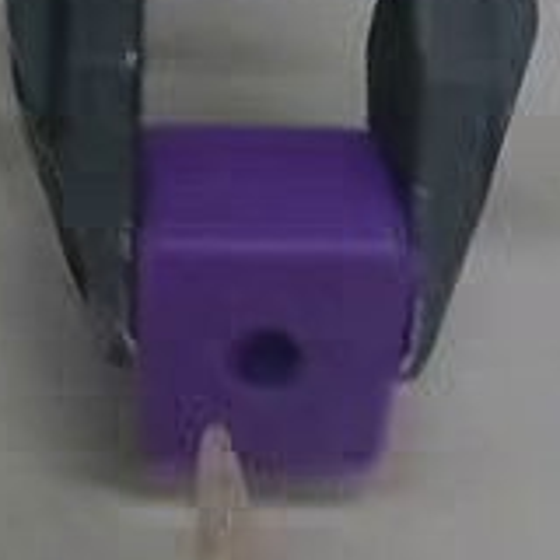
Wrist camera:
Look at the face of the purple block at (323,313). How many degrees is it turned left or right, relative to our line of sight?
7° right
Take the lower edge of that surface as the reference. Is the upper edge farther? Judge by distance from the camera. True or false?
False
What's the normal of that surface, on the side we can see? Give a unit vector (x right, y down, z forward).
x=0.08, y=0.50, z=-0.86
